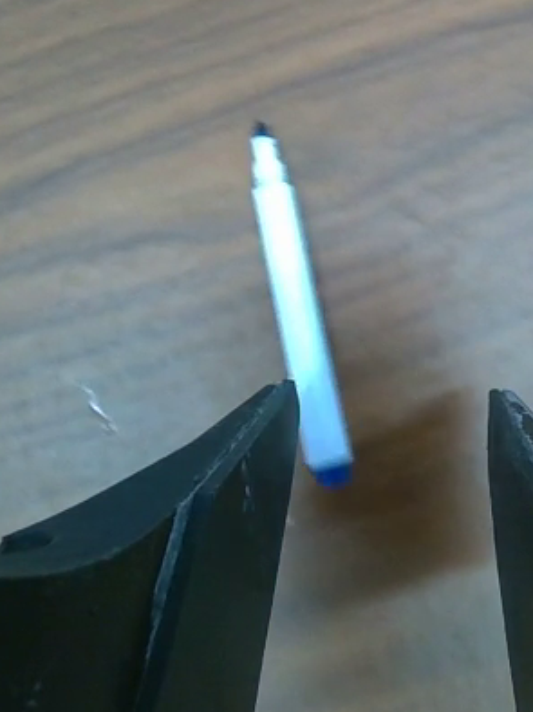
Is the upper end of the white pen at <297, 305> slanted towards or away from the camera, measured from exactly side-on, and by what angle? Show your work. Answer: Ends: upper <258, 122>; lower <336, 486>
Axis, lower to upper (right, down, forward): x=-0.21, y=-0.98, z=0.06
Result: 8 degrees away
